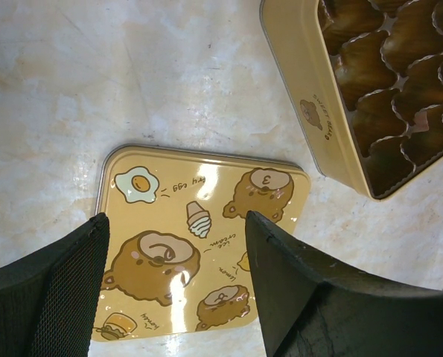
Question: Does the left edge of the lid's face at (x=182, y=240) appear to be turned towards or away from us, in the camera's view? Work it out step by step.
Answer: Normal (right, down, forward): (0.41, 0.39, -0.83)
Result: towards us

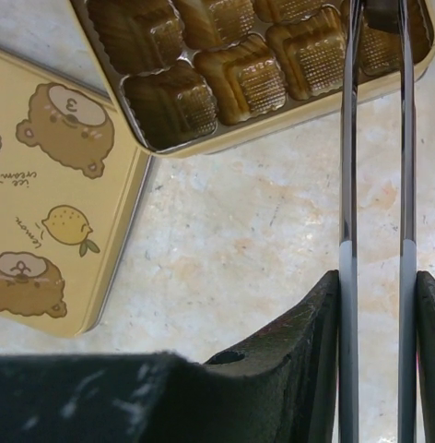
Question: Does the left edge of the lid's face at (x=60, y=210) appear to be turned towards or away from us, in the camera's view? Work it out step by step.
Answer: Normal (right, down, forward): (-0.40, 0.21, -0.89)
Result: away from us

